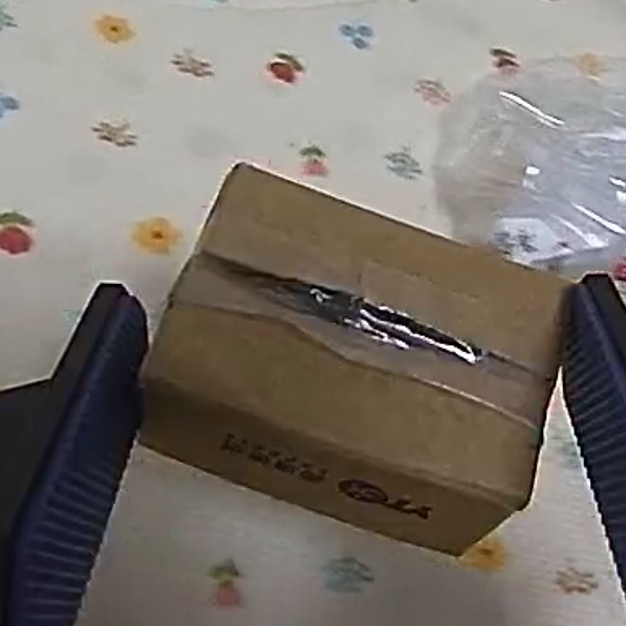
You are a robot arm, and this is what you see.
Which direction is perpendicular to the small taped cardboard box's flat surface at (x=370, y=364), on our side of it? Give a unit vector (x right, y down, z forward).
(0.18, -0.31, -0.93)
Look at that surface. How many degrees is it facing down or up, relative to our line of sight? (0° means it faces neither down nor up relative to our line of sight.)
16 deg up
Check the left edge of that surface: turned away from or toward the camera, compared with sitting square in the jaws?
toward
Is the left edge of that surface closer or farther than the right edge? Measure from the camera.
closer
